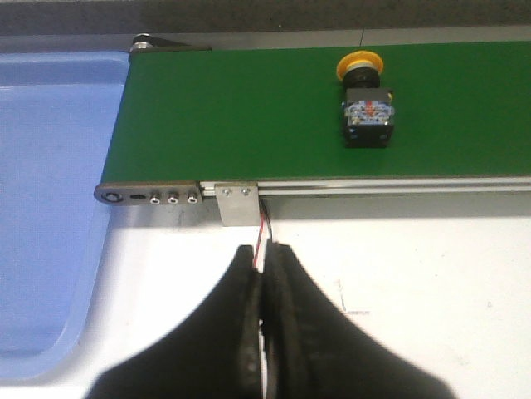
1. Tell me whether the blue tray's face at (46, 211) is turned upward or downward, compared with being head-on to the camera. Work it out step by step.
Normal (right, down, forward): (-0.04, -0.50, -0.87)
Result: up
